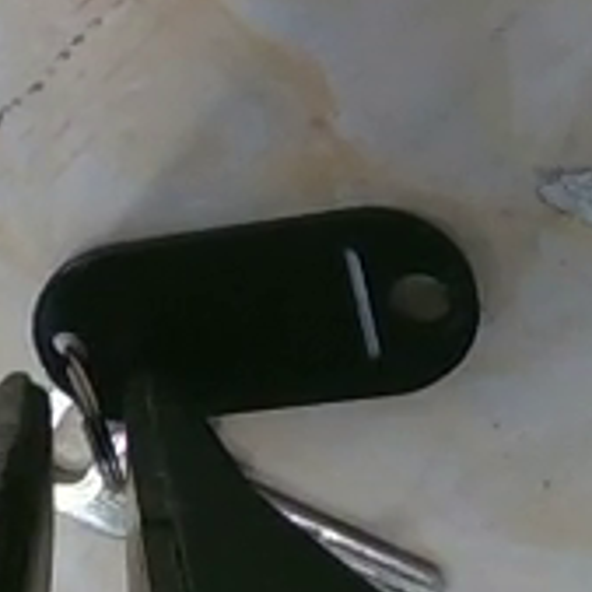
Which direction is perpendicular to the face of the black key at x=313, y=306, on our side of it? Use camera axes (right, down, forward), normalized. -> (-0.07, 0.43, -0.90)
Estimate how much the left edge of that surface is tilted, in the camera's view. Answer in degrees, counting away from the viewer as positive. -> 4
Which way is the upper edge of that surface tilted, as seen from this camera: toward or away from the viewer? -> toward the viewer
